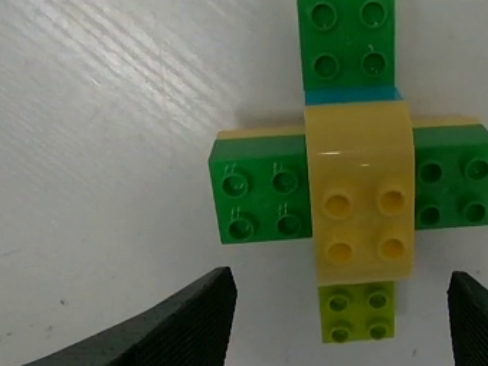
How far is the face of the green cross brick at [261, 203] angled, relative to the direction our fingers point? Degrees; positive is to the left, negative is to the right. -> -7
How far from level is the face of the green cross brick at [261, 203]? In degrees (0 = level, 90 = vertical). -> 2 deg
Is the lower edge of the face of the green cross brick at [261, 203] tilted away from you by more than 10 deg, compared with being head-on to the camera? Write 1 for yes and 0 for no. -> 1
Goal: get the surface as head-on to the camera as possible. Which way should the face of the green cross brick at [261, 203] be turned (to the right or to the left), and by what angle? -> turn it to the right by 4 deg
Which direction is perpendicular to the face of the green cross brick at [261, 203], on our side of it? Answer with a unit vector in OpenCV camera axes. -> x=-0.09, y=0.37, z=-0.93
